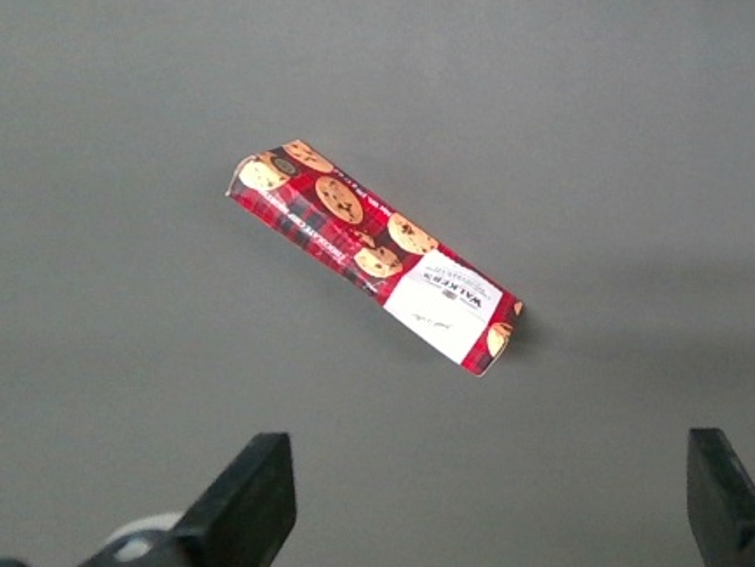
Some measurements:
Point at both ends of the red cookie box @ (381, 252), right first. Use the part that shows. (506, 344) and (249, 153)
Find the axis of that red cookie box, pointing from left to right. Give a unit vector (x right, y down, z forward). x=0.79, y=0.60, z=-0.09
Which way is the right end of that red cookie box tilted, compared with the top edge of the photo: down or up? down
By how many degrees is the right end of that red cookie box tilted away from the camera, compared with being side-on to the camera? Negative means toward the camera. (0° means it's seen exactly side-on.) -7
